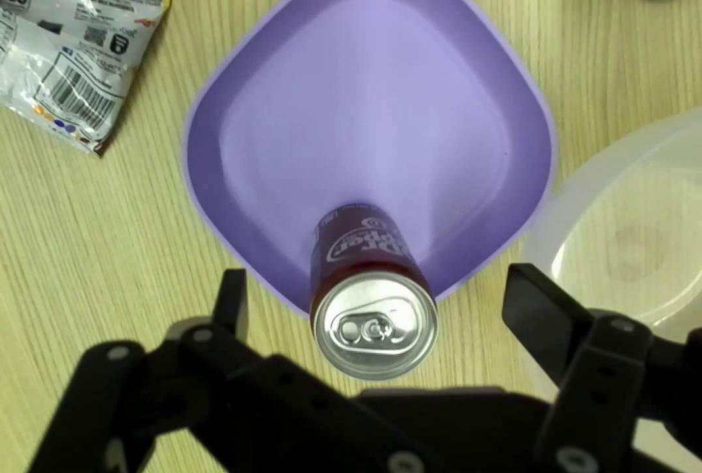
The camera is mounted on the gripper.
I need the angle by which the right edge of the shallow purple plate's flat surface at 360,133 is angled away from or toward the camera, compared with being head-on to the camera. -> away from the camera by 6°
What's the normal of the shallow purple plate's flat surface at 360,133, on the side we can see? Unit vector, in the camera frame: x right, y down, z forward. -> (0.08, 0.31, -0.95)
